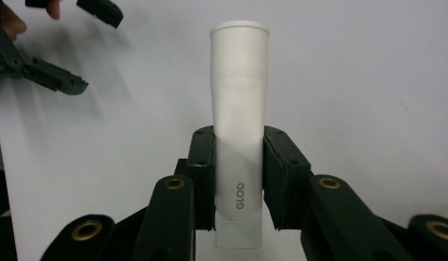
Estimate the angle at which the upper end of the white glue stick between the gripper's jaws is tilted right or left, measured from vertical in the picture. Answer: 0 deg
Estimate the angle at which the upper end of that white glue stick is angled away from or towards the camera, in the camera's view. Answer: 1 deg towards
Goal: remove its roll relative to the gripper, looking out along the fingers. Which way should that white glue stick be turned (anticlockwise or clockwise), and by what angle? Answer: 0 deg
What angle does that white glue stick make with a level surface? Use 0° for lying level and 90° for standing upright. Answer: 25 deg
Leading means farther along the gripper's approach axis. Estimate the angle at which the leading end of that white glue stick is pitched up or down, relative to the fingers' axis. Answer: 72 deg up
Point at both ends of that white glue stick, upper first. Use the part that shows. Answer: column 239, row 20 and column 238, row 248
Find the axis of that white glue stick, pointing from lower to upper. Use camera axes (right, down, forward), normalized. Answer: [0.00, -1.00, 0.00]
